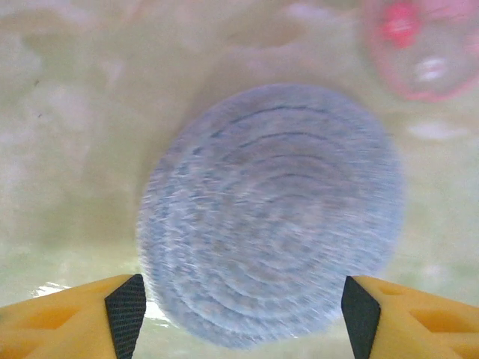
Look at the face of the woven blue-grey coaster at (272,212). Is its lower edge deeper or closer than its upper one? deeper
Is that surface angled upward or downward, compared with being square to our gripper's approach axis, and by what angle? 15 degrees up
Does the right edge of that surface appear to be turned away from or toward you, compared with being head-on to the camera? away
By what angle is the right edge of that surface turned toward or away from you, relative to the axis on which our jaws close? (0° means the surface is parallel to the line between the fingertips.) 13 degrees away
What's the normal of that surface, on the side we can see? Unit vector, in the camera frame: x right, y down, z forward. x=0.21, y=0.24, z=-0.95
